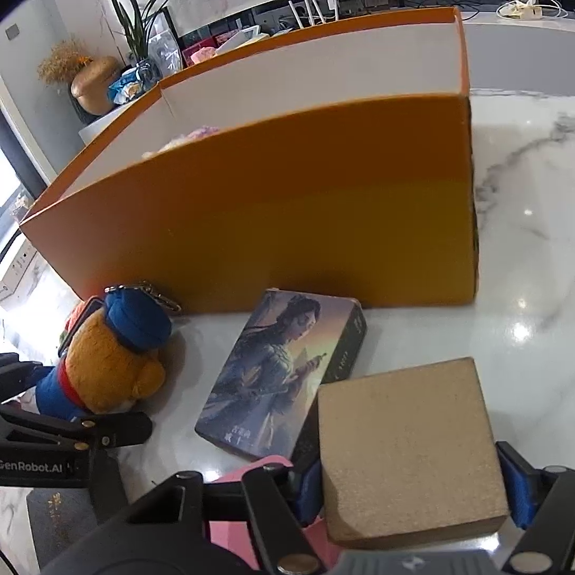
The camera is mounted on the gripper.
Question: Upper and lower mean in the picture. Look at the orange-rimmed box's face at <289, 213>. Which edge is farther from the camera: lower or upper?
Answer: the lower edge

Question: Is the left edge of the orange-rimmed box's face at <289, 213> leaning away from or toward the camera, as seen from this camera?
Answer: away from the camera

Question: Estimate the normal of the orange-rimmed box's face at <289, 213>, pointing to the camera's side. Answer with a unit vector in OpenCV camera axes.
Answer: x=-0.26, y=0.76, z=-0.59

